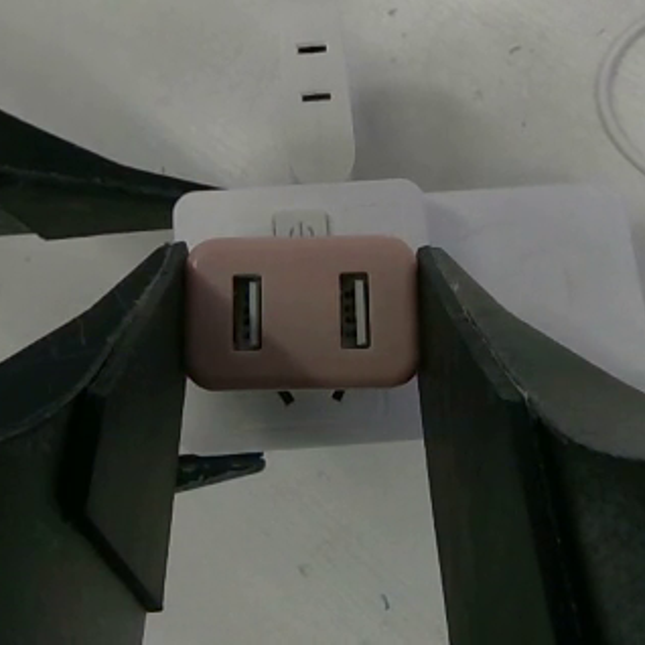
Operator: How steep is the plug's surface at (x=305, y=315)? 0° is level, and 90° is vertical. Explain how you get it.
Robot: Normal (right, down, forward): x=0.00, y=-0.08, z=-1.00
Up: x=-0.36, y=0.16, z=-0.92
Result: 26°
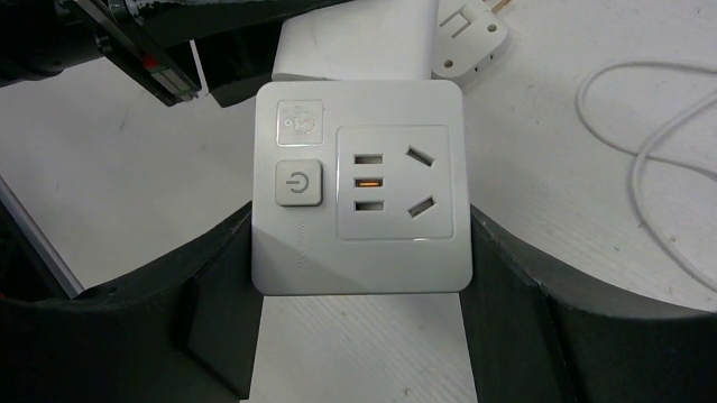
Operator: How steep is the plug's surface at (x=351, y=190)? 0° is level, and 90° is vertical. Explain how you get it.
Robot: Normal (right, down, forward): x=-0.03, y=-0.03, z=-1.00
Up: x=-0.34, y=-0.21, z=-0.92
Result: 21°
